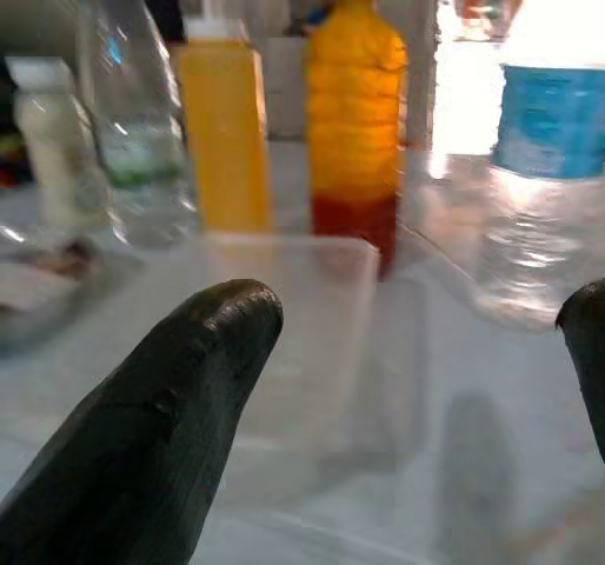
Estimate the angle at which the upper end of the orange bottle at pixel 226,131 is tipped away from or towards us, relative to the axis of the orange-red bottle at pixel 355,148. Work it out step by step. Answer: Ends: upper 220,18; lower 231,232
Axis, lower to upper (right, down, forward): x=0.02, y=-0.84, z=-0.54
Other ends: upper 349,0; lower 360,276
Other axis, lower to upper: x=-0.09, y=-0.86, z=-0.50
Result: Towards by 3°
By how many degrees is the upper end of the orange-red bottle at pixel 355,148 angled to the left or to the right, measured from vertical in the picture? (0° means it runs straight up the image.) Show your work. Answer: Ends: upper 349,0; lower 360,276
Result: Left by 2°
